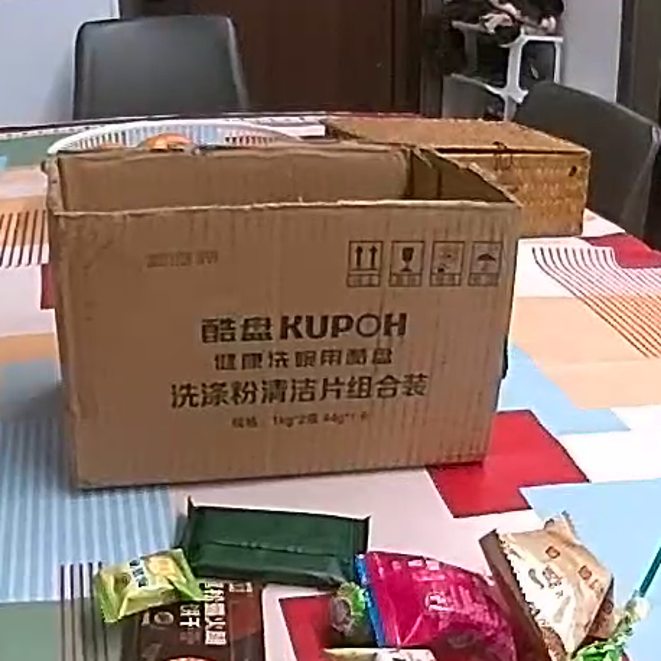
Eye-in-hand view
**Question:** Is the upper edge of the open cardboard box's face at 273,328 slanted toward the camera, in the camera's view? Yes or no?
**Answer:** Yes

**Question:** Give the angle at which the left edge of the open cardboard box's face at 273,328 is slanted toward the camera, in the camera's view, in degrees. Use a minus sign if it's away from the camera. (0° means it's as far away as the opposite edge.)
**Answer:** 12

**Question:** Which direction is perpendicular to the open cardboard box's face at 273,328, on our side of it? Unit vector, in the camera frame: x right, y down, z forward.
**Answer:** [0.24, 0.42, -0.88]

